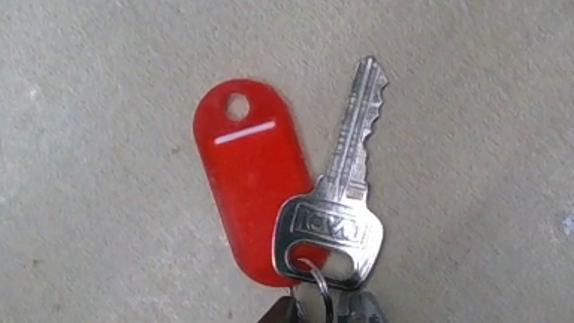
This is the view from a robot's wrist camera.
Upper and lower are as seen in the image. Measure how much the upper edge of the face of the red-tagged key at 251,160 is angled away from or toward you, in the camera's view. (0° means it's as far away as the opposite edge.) 3 degrees toward
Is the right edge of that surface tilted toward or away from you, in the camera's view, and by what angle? 8 degrees toward
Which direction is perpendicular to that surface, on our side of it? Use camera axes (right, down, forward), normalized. x=-0.08, y=0.05, z=-1.00
